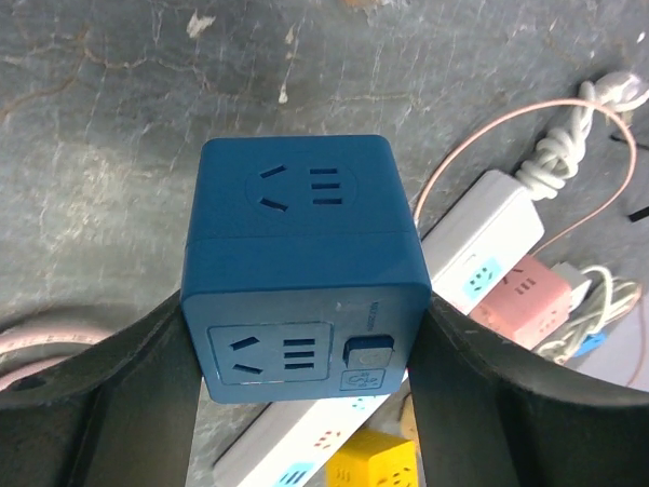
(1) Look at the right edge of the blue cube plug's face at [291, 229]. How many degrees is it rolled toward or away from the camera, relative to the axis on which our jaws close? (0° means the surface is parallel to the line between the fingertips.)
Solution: away by 1 degree
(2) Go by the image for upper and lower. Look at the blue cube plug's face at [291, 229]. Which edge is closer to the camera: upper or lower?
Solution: lower
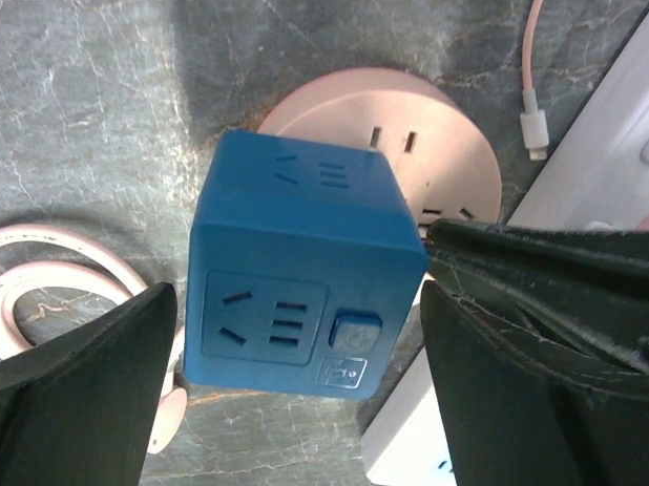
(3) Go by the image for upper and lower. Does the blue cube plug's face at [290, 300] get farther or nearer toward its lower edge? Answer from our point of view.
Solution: farther
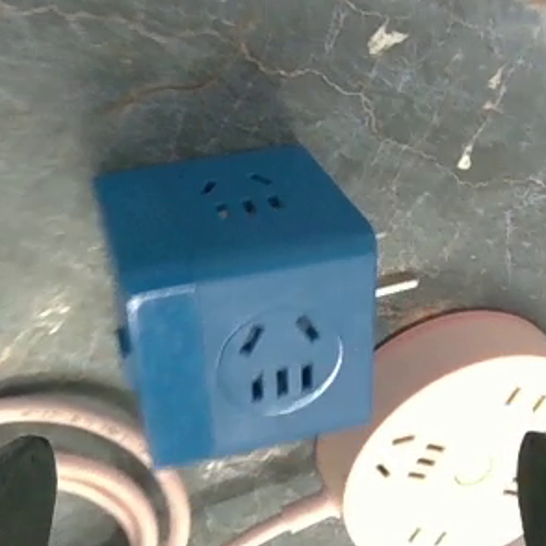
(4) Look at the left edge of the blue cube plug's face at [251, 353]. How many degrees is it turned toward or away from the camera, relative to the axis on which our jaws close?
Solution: toward by 18 degrees
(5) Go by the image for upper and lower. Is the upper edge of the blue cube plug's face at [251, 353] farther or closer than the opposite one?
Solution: closer
